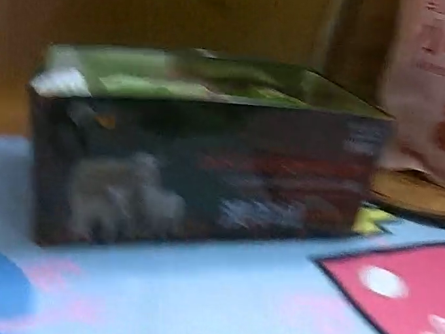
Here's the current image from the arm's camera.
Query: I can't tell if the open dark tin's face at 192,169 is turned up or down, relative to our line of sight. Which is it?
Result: Down.
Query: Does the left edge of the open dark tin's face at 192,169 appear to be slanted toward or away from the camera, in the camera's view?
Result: Toward.
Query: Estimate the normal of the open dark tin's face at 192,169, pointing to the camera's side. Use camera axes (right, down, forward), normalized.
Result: x=0.29, y=0.41, z=-0.86
